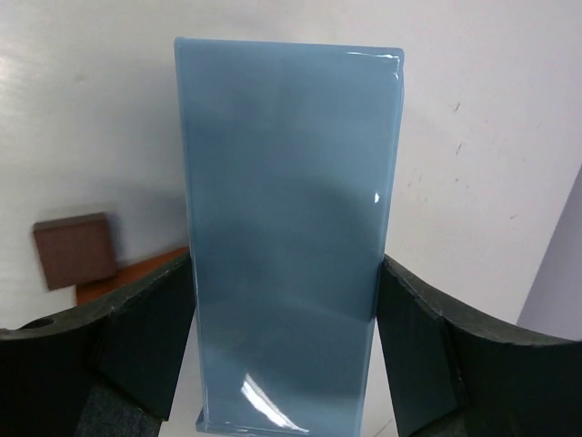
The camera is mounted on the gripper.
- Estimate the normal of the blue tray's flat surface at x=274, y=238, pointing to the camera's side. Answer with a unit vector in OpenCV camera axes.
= x=-0.02, y=0.31, z=-0.95
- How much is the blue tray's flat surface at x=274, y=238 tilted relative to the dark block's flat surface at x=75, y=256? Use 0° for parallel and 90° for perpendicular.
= 28 degrees
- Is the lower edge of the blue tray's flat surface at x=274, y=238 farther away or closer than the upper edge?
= Farther away
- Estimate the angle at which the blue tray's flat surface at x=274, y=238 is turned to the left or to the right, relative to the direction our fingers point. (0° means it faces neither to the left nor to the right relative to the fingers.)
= 0 degrees
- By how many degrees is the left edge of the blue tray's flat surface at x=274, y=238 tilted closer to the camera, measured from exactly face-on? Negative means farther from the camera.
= -4
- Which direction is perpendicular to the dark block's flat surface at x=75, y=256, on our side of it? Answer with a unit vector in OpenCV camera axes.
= x=0.45, y=0.22, z=-0.87
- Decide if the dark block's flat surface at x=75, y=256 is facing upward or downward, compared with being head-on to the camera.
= Down
